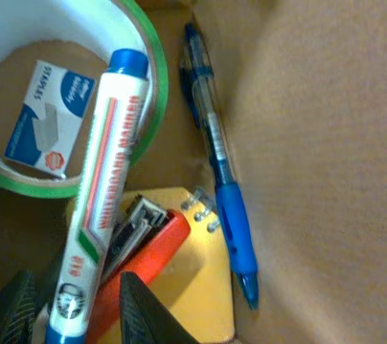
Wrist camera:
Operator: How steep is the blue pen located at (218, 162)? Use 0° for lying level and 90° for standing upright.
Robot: 12°.
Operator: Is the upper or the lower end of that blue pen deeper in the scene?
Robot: The upper end.
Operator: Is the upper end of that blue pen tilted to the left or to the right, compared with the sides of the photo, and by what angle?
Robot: To the left by 14°.
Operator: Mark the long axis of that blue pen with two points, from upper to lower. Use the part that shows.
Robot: (183, 25) and (255, 308)
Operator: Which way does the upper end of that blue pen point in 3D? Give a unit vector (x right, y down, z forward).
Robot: x=-0.21, y=-0.96, z=0.16
